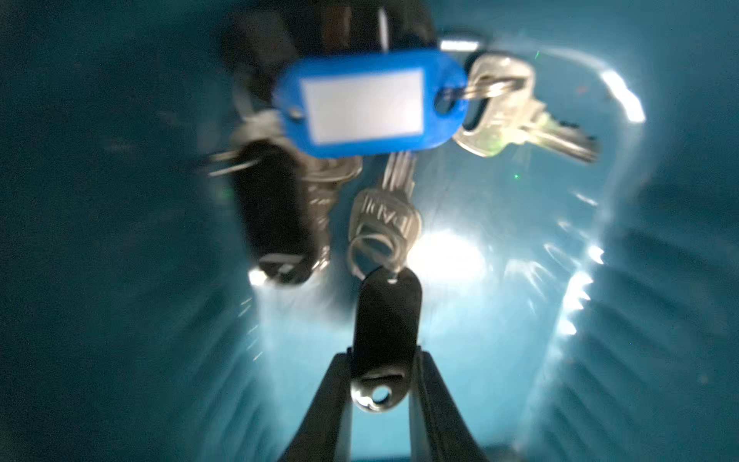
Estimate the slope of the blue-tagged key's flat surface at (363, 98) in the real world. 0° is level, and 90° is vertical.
10 degrees
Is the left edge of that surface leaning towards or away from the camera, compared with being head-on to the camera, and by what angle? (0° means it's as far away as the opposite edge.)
towards the camera by 1 degree
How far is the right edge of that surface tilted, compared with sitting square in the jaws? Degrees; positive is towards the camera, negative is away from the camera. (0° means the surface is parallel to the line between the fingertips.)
-3
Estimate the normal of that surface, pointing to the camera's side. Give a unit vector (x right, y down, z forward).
[0.04, 0.30, -0.95]
